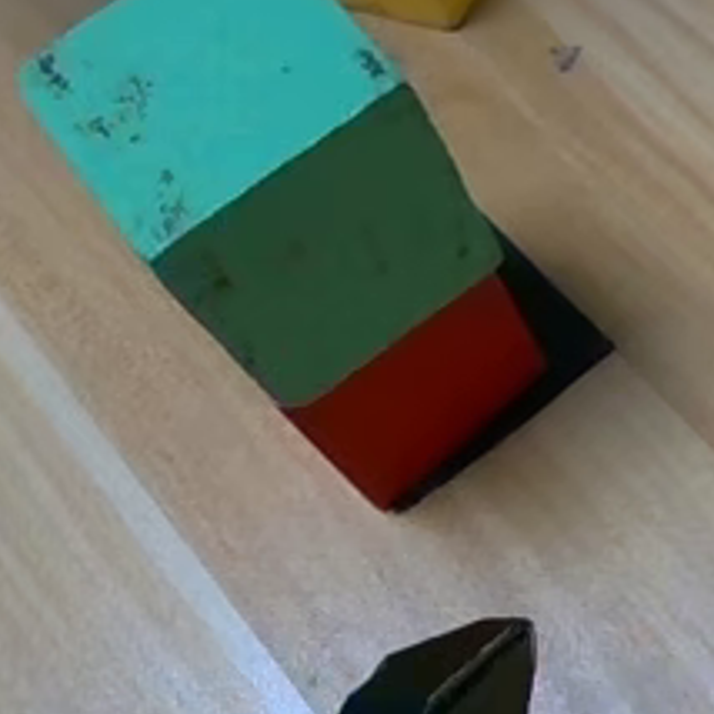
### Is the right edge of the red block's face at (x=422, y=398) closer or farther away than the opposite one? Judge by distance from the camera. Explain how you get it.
Normal (right, down, forward): [0.54, 0.57, -0.62]
Result: farther away

